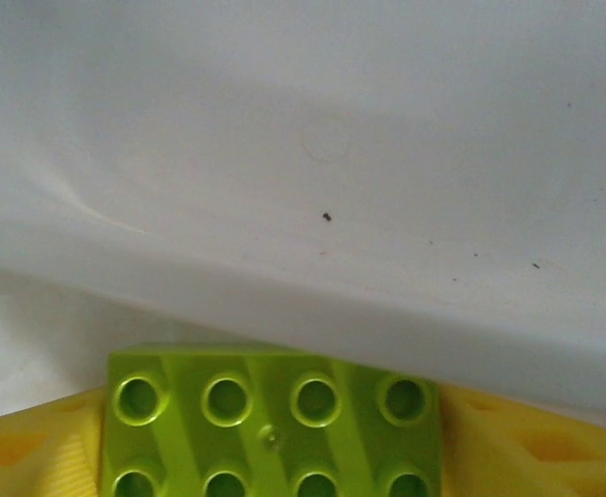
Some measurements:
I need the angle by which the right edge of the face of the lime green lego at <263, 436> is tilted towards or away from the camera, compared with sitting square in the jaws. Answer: Towards by 1 degree.
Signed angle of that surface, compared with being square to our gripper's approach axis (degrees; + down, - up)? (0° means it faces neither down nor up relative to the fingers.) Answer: -38
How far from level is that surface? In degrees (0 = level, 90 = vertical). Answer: 7 degrees.
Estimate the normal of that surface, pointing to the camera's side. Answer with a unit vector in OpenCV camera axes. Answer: [0.06, -0.22, -0.97]
